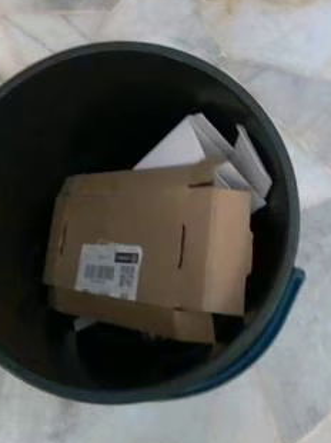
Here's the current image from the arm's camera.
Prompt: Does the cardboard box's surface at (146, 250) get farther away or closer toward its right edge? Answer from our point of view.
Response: Closer.

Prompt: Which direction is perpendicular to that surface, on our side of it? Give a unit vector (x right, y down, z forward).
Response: (-0.70, -0.12, -0.71)

